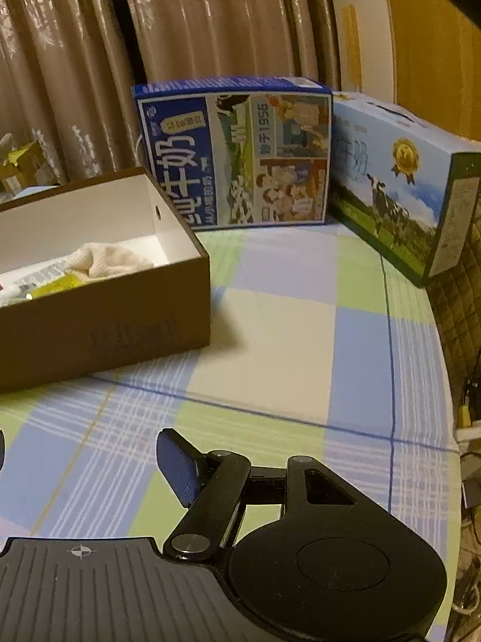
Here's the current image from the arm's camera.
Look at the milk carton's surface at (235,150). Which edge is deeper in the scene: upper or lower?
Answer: the lower edge
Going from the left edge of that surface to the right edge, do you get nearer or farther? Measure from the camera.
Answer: farther
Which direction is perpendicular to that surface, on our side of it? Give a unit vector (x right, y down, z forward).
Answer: [0.17, 0.71, -0.68]
